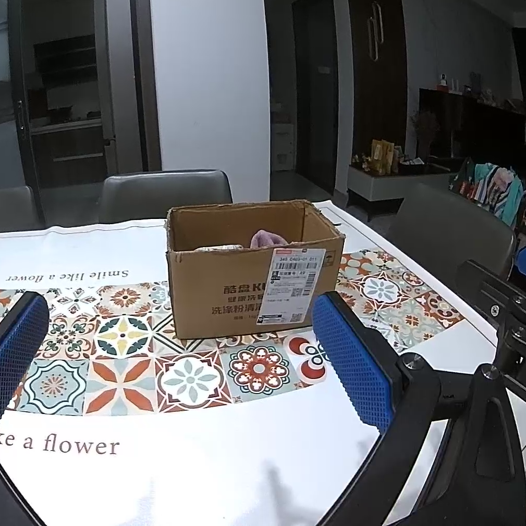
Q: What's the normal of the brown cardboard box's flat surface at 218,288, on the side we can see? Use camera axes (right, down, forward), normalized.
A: [0.23, 0.53, -0.81]
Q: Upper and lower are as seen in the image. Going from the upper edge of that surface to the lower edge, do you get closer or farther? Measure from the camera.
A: Farther.
